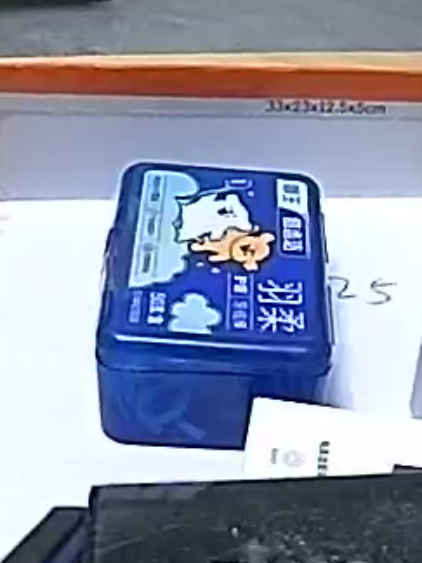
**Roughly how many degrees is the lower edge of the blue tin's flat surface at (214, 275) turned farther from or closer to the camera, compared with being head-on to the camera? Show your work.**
Normal (right, down, forward): (0.06, -0.81, -0.58)
Result: 55 deg closer to the camera.

